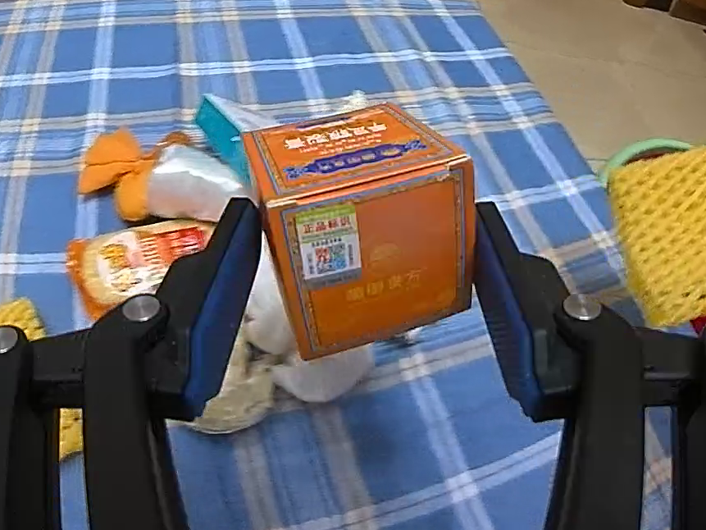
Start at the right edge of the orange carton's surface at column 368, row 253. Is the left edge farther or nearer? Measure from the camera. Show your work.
Normal (right, down, forward): [0.25, 0.52, -0.82]
Result: nearer

